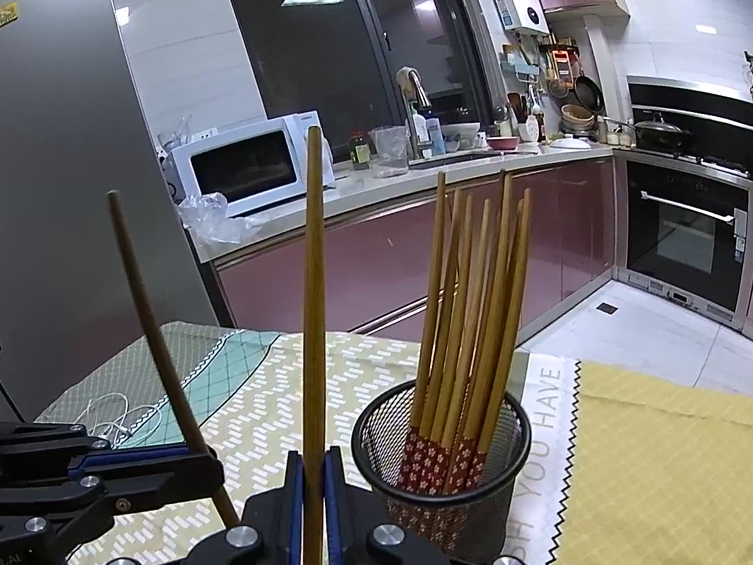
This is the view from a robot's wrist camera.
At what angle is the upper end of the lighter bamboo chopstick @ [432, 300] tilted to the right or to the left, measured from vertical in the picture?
6 degrees right.

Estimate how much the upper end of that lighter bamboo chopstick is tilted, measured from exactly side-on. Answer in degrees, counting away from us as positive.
1

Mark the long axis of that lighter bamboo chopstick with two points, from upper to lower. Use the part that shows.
[442, 171] and [413, 428]

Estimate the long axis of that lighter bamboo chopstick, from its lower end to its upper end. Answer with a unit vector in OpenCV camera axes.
(0.11, -0.99, 0.04)

